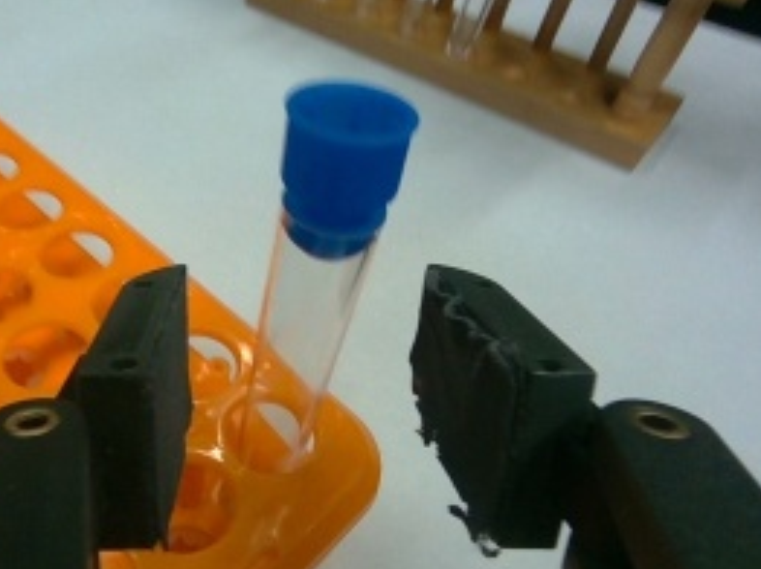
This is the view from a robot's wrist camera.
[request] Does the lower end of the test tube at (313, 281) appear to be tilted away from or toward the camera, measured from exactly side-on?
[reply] Away from the camera
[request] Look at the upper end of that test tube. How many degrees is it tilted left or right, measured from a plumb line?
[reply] 1 degree right
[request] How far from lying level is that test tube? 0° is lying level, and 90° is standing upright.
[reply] 89 degrees
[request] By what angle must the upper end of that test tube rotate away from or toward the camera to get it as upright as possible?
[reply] Turn it 1 degree toward the camera
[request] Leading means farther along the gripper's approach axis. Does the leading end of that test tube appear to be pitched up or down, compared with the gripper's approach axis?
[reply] Down
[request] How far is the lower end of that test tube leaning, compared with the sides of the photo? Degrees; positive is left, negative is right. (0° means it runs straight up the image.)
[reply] 14
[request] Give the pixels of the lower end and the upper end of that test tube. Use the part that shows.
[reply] (266, 471) and (361, 85)
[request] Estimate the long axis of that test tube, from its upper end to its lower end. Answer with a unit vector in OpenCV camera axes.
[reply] x=-0.24, y=0.71, z=0.67
